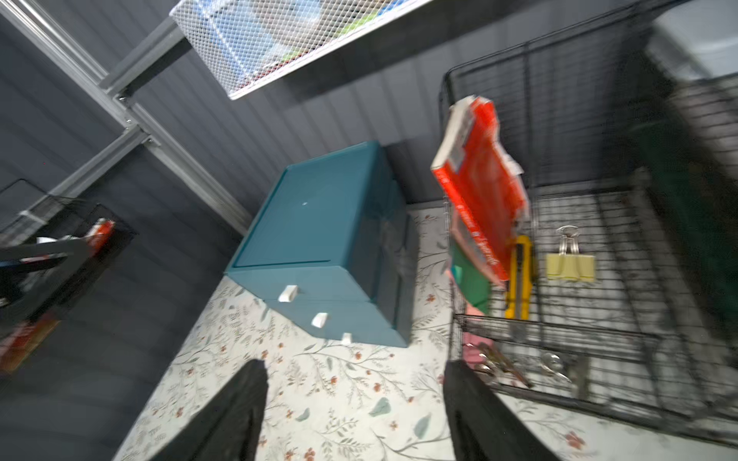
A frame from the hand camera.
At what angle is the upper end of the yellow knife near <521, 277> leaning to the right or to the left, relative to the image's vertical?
To the right by 6 degrees
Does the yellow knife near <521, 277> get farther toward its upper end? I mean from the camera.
Yes
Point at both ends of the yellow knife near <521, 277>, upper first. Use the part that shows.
<526, 235> and <516, 321>
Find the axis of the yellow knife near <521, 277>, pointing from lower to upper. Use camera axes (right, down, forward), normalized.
x=0.40, y=-0.76, z=0.52
